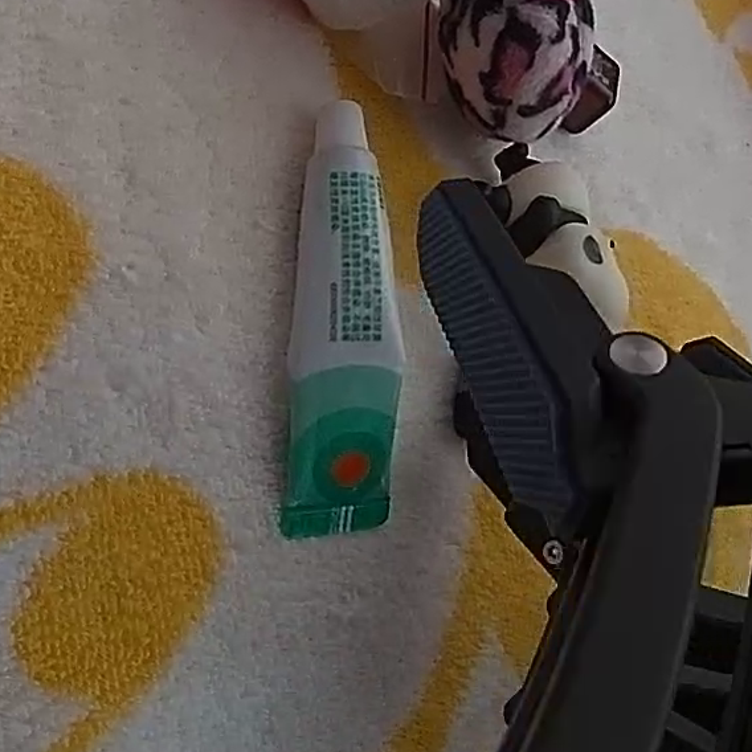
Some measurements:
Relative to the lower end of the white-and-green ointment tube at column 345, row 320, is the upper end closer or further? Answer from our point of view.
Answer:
Further.
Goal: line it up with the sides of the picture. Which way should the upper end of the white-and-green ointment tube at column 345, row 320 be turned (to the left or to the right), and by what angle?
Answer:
Turn it 1 degree right.
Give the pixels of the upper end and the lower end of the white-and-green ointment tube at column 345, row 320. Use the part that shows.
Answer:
column 338, row 98 and column 343, row 539
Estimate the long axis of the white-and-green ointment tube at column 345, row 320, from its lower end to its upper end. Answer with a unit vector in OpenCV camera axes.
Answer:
[-0.03, -0.99, 0.11]
